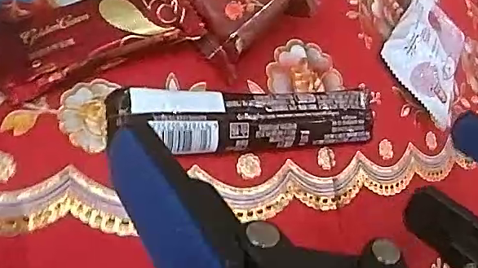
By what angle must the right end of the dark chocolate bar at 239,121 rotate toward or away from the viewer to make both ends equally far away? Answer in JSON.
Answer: {"turn": "toward", "degrees": 38}
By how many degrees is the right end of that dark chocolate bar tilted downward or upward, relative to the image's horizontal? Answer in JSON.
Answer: {"direction": "down", "degrees": 2}
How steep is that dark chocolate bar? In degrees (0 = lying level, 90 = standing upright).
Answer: 0 deg.
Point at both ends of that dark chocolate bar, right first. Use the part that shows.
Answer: 372,122 and 104,113
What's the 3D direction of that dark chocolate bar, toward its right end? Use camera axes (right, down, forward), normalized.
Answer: [0.82, 0.05, 0.57]
